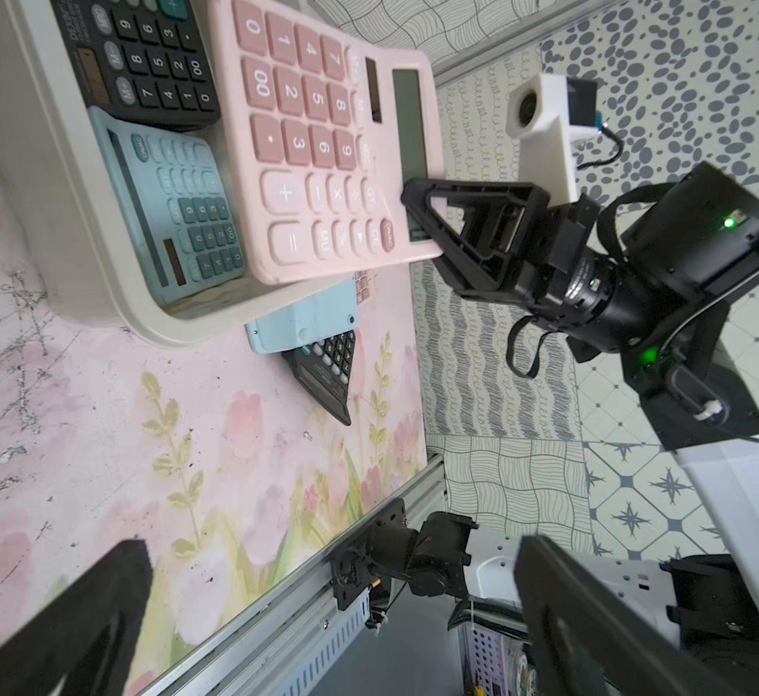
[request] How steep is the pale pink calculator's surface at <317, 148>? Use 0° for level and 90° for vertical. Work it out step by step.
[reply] Normal (right, down, forward): (0.76, 0.01, -0.65)
Up: (0.87, -0.08, -0.48)
Result: 13 degrees
